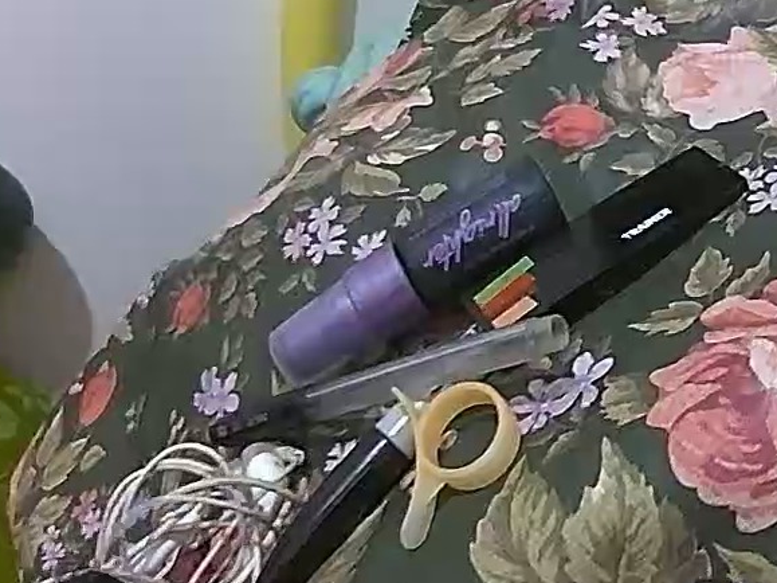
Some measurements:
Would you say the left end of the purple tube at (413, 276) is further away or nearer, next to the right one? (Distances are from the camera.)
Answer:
further away
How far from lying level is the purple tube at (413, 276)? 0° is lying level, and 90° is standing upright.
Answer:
5 degrees
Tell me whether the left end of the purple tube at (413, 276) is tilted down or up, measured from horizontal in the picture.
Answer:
down
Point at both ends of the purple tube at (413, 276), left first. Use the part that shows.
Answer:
(281, 376) and (550, 184)
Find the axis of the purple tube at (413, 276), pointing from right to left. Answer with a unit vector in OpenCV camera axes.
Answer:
[-0.81, 0.56, 0.19]
